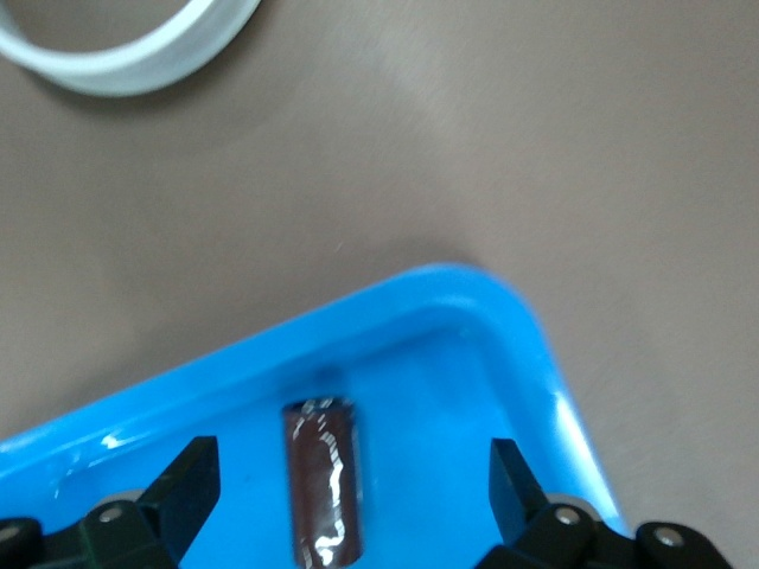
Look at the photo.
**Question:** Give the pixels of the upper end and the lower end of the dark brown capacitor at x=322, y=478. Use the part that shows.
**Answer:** x=314, y=399 and x=331, y=568

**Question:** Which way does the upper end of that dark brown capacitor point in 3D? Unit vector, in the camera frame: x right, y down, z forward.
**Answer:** x=-0.10, y=-0.99, z=0.07

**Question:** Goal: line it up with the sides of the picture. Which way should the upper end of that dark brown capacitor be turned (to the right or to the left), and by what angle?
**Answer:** Turn it 6° to the right.

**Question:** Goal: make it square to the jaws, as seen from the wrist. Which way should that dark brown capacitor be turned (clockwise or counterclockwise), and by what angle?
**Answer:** Turn it 5° clockwise.

